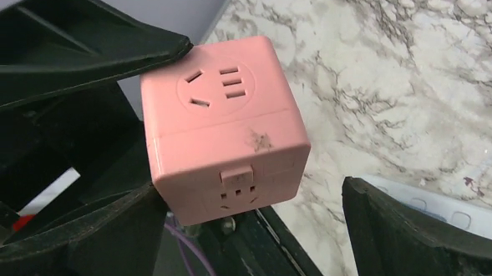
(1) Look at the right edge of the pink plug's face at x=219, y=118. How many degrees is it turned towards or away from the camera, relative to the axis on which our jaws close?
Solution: 3° away
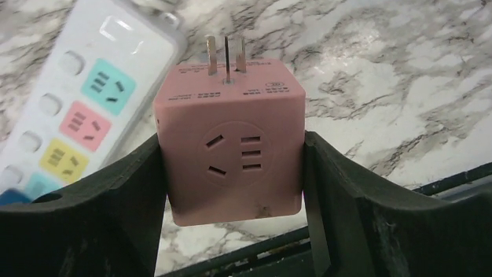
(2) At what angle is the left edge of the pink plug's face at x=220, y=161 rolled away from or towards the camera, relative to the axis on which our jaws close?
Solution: 6° towards
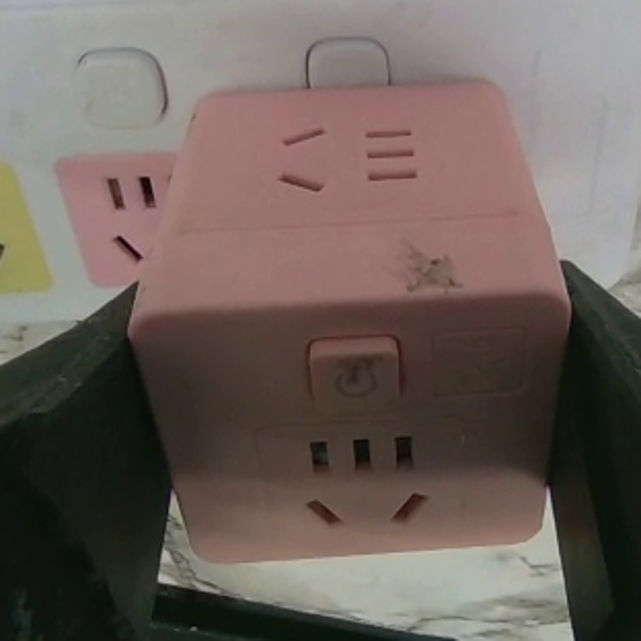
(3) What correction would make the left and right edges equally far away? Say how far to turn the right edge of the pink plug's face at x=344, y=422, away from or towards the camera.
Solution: turn it 2° towards the camera
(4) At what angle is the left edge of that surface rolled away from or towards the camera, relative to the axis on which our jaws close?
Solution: 5° towards
